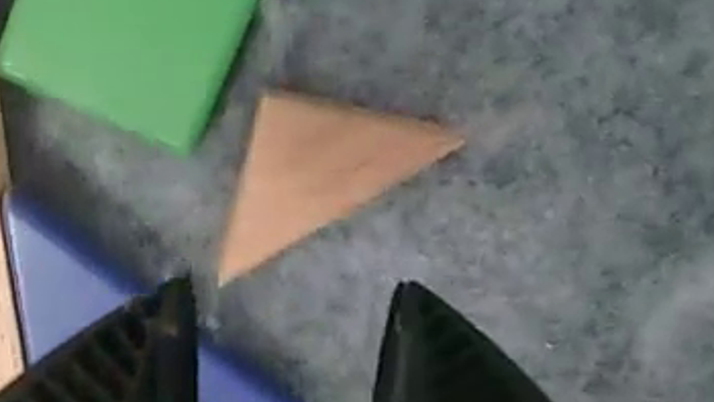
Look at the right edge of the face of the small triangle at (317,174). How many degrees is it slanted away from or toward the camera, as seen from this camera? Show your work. Normal (right, down, forward): (0.07, 0.33, -0.94)
Result: away by 2°
